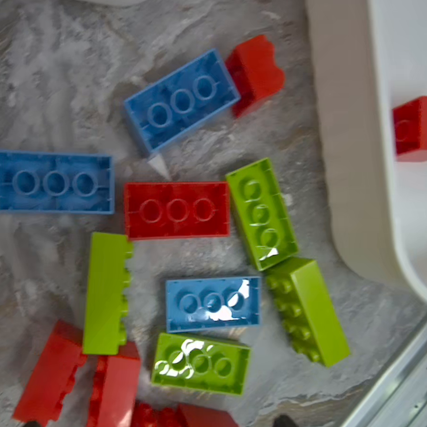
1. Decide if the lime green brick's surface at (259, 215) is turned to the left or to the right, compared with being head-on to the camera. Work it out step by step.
Normal (right, down, forward): (0.33, -0.06, -0.94)
Result: right
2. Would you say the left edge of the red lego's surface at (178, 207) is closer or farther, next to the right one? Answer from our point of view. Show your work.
Normal (right, down, forward): (0.33, -0.13, -0.93)
Result: closer
